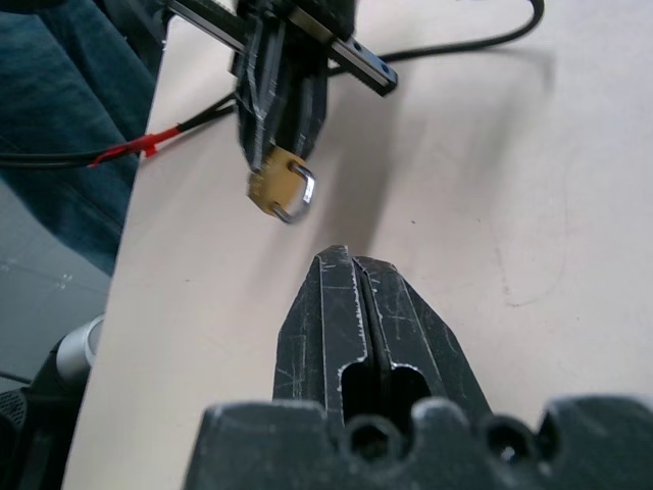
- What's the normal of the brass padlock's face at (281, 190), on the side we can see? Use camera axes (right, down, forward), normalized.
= (0.17, -0.12, -0.98)
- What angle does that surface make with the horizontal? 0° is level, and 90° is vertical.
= 44°
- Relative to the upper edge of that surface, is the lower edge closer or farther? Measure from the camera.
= Closer
